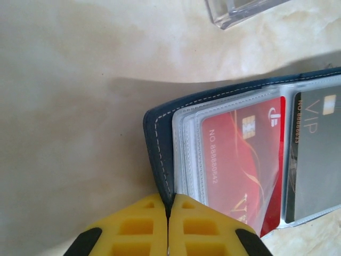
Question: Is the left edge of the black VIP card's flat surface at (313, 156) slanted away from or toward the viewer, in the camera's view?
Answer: toward

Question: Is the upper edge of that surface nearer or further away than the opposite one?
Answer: nearer

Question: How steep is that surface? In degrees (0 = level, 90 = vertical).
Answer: 6°

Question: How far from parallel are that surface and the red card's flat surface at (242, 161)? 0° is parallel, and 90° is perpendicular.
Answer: 7°

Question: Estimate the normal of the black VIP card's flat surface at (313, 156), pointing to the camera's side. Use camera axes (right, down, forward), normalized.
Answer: (0.34, 0.22, -0.91)

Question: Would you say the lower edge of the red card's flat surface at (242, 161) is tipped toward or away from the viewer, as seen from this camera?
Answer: away

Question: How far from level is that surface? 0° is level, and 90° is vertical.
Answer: 1°

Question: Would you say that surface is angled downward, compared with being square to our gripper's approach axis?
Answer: nope

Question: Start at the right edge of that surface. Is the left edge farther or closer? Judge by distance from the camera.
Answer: closer

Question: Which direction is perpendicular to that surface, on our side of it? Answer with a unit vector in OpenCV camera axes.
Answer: (0.45, 0.20, -0.87)

